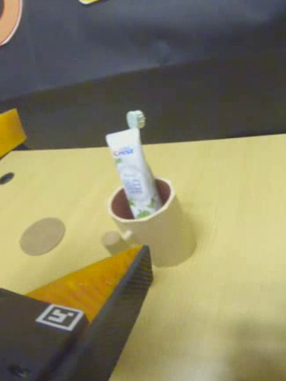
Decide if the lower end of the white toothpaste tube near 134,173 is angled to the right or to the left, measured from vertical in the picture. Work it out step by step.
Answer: Ends: lower 149,216; upper 121,130
Result: right
